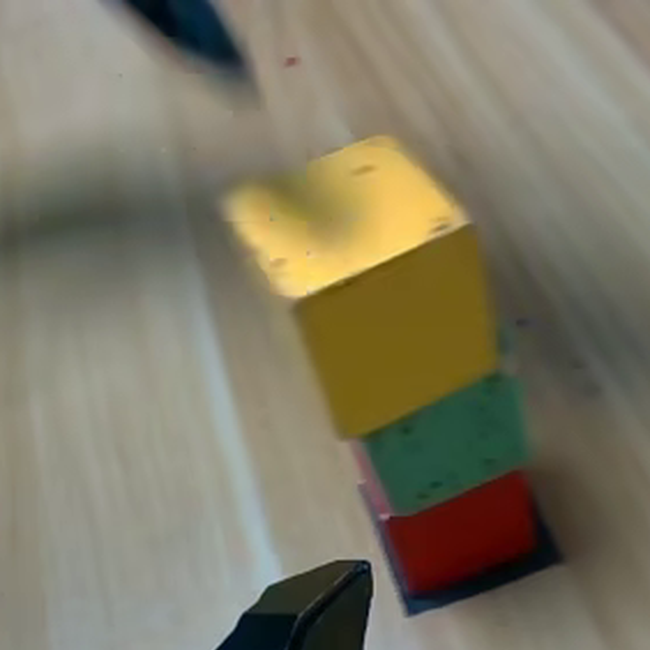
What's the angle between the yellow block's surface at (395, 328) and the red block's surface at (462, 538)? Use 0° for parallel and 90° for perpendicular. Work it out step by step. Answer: Normal (right, down, forward): x=0.30, y=0.53, z=-0.80
Other normal: x=0.22, y=0.57, z=-0.79
Result: 5 deg
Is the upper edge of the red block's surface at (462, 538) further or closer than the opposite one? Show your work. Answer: Normal (right, down, forward): x=0.22, y=0.57, z=-0.79
Result: closer
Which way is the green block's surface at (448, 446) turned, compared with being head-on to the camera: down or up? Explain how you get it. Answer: Normal (right, down, forward): x=0.23, y=0.56, z=-0.80
Result: down
